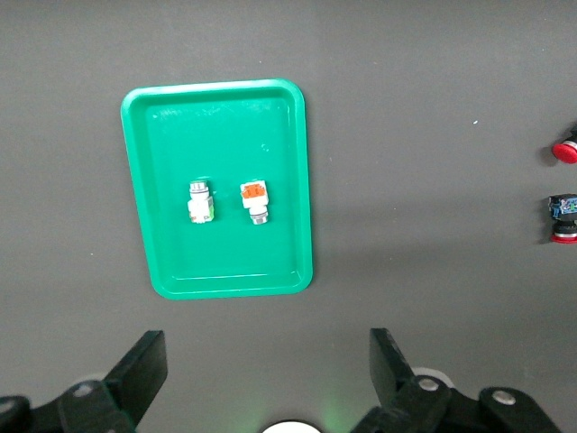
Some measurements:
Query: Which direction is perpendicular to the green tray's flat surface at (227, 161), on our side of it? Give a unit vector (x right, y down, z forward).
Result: (0.00, 0.26, -0.97)
